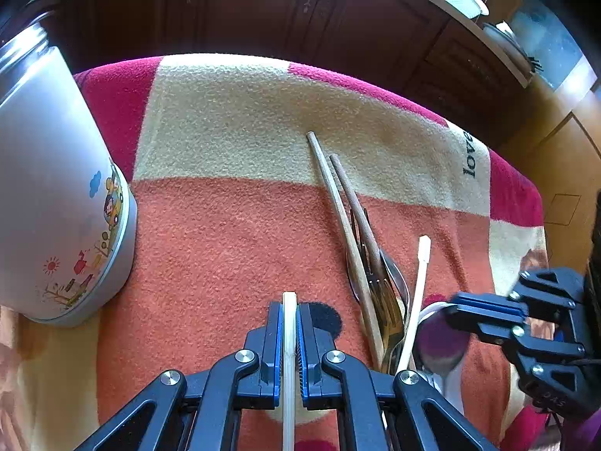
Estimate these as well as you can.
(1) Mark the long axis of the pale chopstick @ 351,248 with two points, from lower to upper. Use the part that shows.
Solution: 381,369 and 310,131
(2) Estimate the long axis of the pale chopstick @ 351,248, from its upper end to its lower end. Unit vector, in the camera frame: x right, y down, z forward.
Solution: (0.25, 0.92, -0.31)
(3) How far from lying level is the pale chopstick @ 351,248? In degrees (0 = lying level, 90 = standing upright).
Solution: 6°
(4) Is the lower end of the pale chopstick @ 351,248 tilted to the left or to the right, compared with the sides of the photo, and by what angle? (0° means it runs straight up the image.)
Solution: 17° right
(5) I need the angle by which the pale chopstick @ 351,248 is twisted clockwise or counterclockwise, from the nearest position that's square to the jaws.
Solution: 15° CCW
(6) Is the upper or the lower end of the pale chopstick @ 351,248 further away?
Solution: Upper
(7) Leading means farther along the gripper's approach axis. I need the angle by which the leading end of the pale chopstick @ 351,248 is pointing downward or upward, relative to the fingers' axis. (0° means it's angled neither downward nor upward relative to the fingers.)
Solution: 62° up
